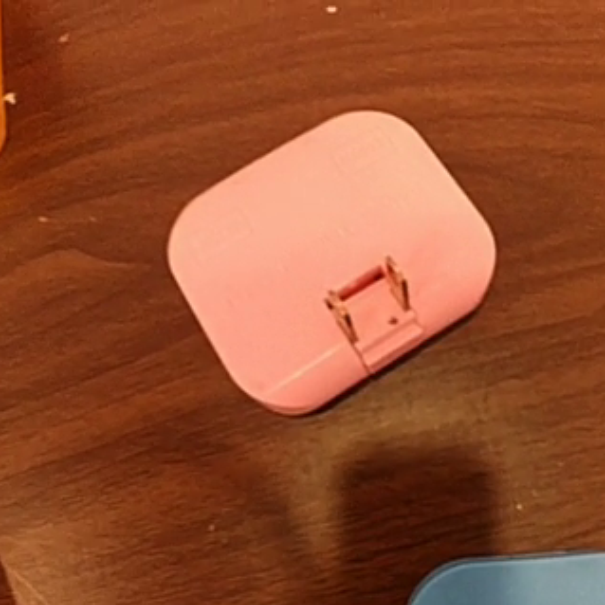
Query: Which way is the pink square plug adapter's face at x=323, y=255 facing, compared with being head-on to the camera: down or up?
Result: Up
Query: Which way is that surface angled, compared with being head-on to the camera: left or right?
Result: Left
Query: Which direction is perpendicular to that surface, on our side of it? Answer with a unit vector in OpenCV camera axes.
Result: (-0.17, -0.31, -0.94)
